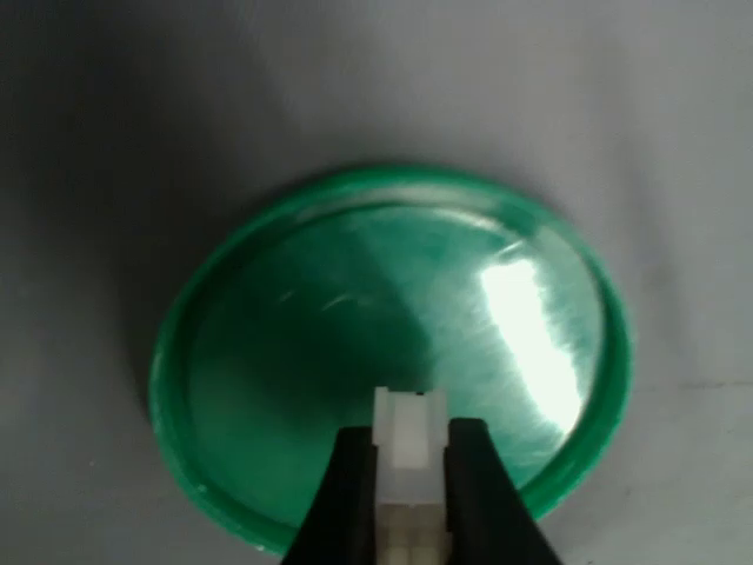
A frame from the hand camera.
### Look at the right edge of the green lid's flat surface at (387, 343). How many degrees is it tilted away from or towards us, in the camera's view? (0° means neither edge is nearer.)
away from us by 6 degrees

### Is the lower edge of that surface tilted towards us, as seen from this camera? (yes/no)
no

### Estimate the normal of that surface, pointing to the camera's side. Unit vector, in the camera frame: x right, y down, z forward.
[0.07, 0.48, -0.88]

